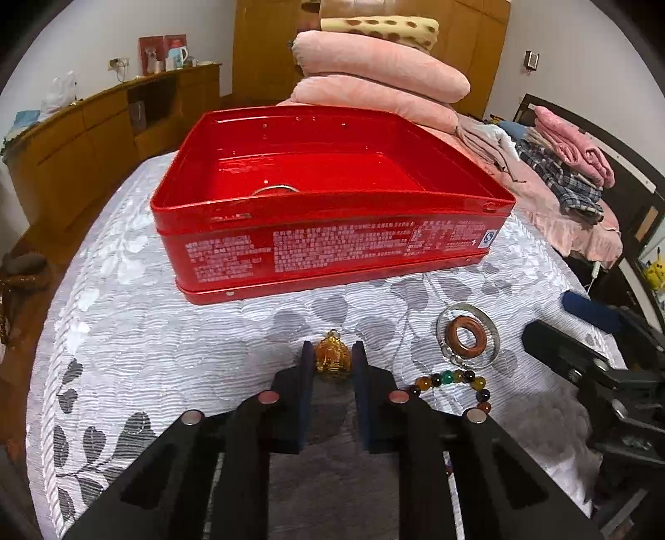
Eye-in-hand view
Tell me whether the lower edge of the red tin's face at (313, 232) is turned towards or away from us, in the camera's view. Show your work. Normal (right, down, forward): (0.29, 0.71, -0.64)
Result: Away.
